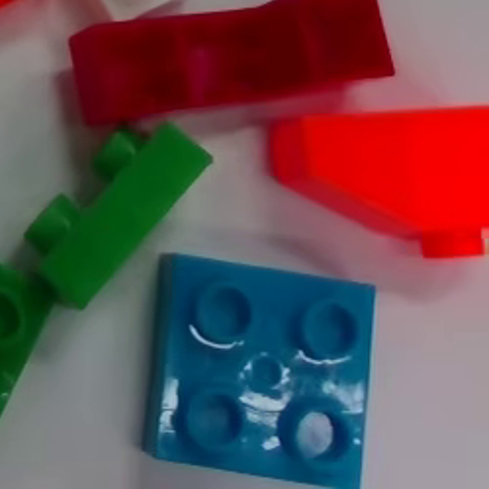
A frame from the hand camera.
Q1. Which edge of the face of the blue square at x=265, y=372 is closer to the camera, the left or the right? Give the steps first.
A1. Normal (right, down, forward): (0.23, -0.04, -0.97)
Result: The left edge.

